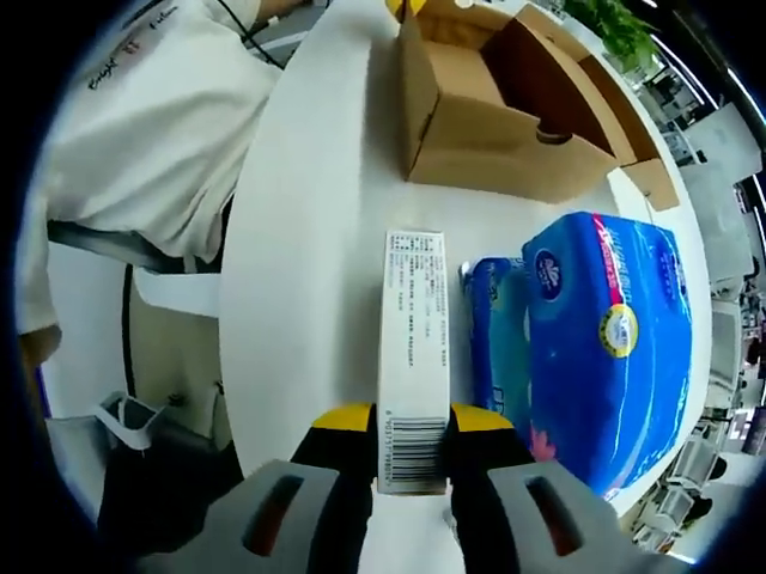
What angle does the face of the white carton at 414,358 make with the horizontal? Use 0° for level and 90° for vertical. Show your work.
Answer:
Normal (right, down, forward): (0.00, -0.32, -0.95)
Up: (0.08, -0.15, -0.99)
Result: 11 degrees
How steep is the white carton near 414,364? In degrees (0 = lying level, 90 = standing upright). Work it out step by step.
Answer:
Ends: upper 416,231; lower 409,494
Axis, lower to upper (right, down, forward): (0.06, -0.95, 0.32)
Up: (0.08, -0.15, -0.99)
Result: 10 degrees
